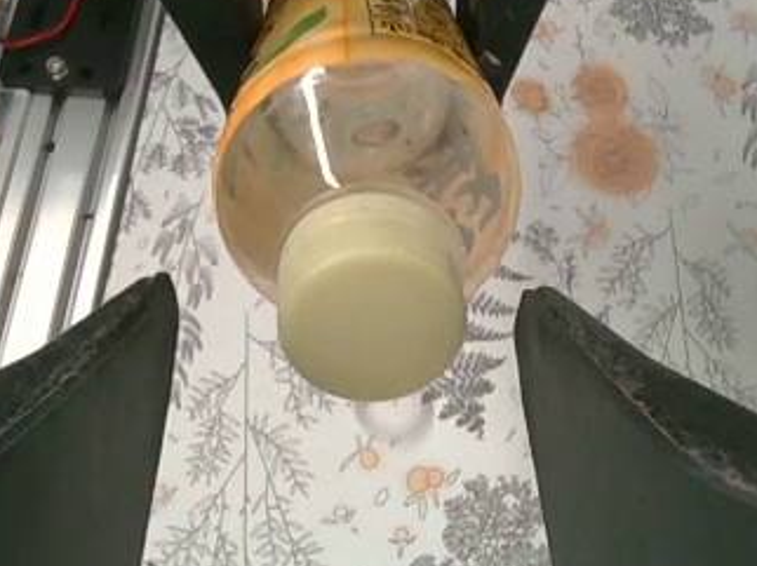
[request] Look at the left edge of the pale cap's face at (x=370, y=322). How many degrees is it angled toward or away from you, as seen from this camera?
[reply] Toward by 4 degrees
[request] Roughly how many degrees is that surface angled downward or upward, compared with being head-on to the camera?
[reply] Down by 28 degrees
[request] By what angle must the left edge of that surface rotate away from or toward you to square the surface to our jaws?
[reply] Turn it away from me by 3 degrees
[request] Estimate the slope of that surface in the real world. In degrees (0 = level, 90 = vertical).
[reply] 46 degrees
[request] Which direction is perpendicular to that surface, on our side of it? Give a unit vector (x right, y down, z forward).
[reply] x=0.06, y=0.43, z=-0.90
